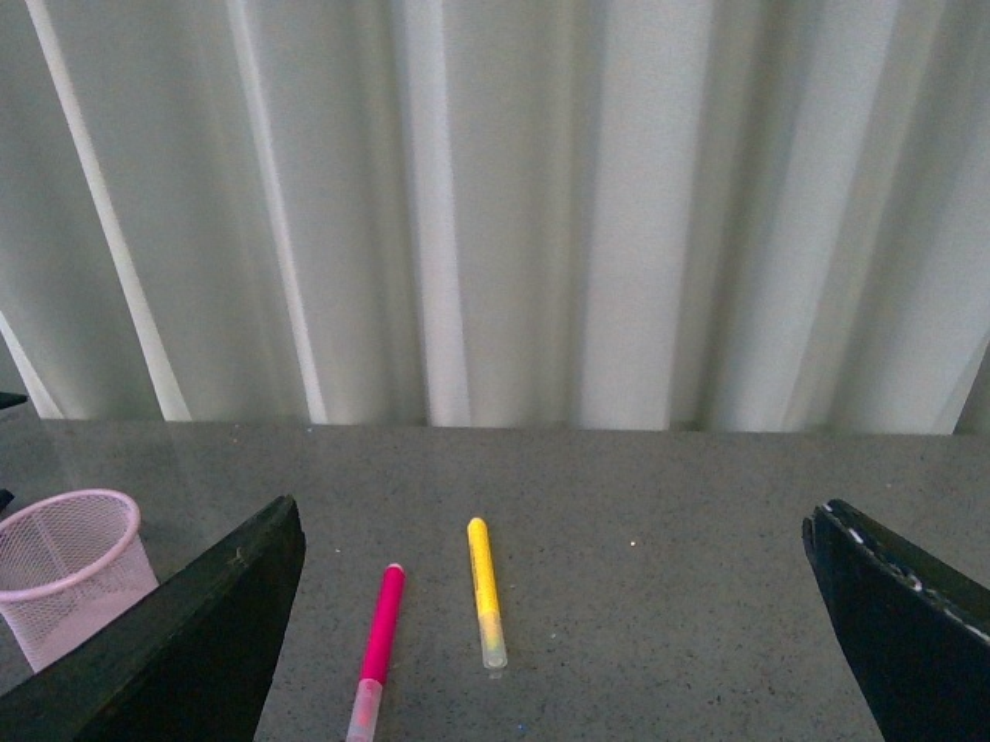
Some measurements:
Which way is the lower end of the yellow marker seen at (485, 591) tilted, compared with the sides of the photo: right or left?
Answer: Right.
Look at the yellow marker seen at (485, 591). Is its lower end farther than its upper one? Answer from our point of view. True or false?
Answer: False.
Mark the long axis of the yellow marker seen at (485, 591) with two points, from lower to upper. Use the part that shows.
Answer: (496, 669) and (475, 518)
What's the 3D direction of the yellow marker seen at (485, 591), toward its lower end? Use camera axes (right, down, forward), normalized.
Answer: x=0.13, y=0.54, z=-0.83
